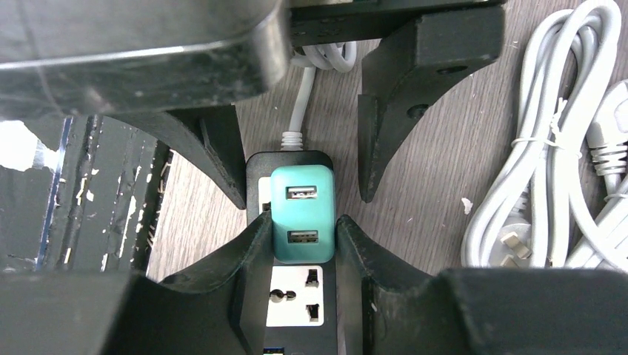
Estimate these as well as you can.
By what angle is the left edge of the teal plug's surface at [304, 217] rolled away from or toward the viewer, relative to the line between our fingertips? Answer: 2 degrees away.
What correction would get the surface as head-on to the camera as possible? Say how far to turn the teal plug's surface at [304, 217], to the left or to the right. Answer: Turn it 3 degrees right.
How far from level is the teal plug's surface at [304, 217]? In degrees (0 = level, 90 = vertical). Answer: 1 degree.
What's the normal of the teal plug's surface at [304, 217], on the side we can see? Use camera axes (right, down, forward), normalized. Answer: x=-0.02, y=0.01, z=-1.00
